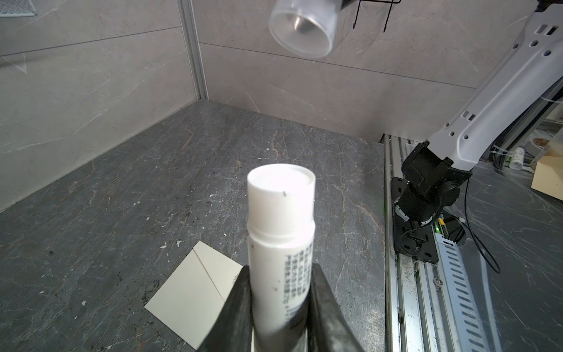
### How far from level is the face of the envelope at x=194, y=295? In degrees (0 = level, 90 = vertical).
1 degree

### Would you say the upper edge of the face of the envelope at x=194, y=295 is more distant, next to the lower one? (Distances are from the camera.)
yep

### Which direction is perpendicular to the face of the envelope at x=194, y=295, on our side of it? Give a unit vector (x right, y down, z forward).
x=0.04, y=-0.72, z=-0.69

